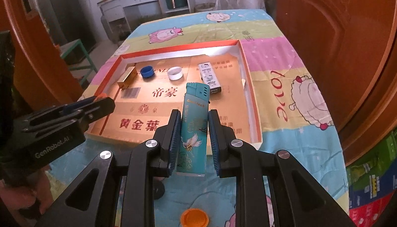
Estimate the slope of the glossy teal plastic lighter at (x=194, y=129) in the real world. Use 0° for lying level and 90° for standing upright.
12°
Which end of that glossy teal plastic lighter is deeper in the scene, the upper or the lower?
the upper end
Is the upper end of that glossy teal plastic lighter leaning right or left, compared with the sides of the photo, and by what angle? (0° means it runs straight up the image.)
4° right
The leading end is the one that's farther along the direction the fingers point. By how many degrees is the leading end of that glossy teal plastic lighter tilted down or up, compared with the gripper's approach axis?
38° up
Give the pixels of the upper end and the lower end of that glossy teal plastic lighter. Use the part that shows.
(x=197, y=82) and (x=191, y=175)
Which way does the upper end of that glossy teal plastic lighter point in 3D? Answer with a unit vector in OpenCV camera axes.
x=0.05, y=-0.92, z=0.38
